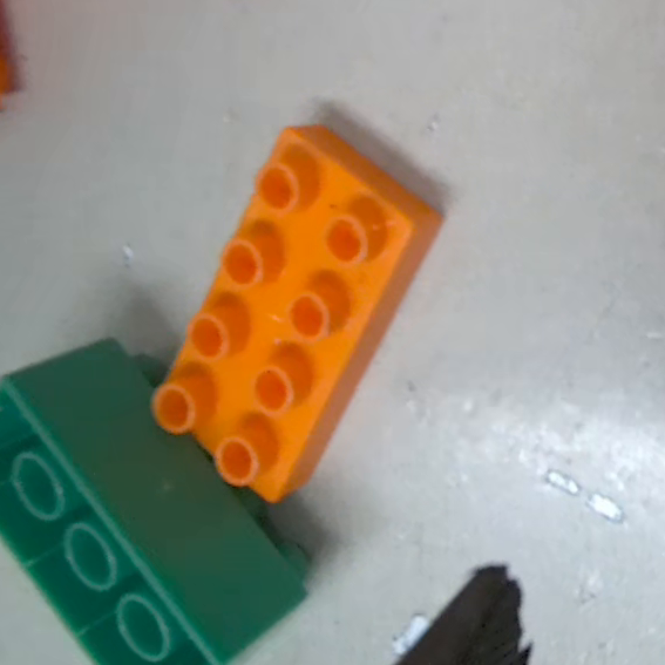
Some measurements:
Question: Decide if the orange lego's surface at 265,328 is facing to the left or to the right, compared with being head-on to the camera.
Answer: to the left

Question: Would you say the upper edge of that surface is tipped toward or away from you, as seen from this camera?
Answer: toward me

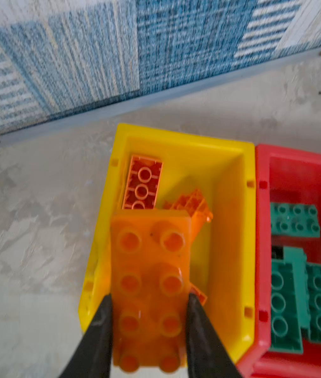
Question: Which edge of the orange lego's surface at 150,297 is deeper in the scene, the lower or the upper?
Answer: the lower edge

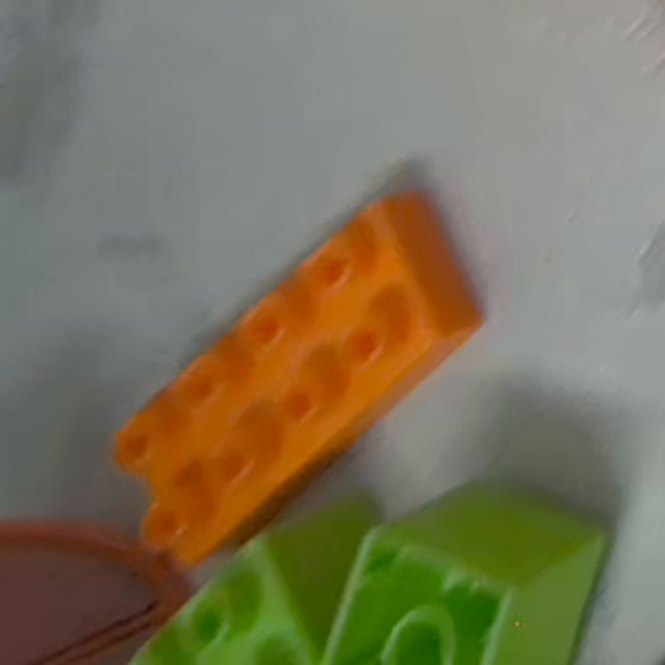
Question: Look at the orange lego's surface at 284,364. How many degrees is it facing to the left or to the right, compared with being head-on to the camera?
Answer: 51° to the left

